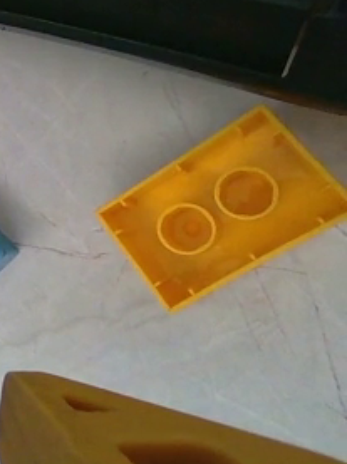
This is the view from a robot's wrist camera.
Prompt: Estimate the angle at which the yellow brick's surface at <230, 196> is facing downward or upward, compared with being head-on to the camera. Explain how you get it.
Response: Normal (right, down, forward): (-0.13, -0.01, -0.99)
Result: 3 degrees up

